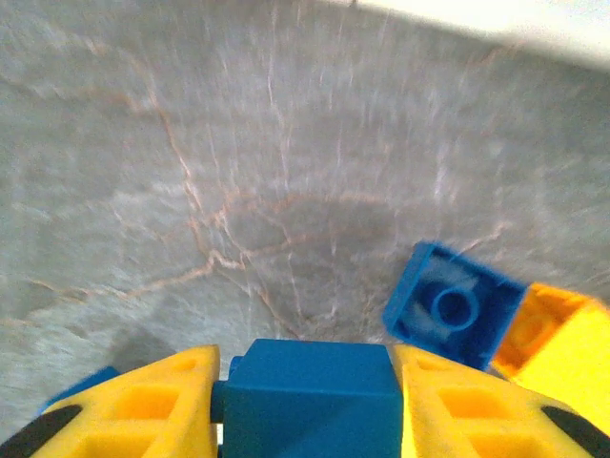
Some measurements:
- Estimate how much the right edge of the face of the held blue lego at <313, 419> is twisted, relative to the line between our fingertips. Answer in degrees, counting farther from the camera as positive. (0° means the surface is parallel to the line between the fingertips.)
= -1
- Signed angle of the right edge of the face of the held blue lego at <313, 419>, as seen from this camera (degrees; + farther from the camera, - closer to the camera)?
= -1
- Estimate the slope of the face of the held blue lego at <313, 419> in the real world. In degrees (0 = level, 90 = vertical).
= 3 deg.
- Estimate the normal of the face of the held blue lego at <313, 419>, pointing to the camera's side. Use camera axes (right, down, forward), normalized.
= (-0.04, 0.00, -1.00)
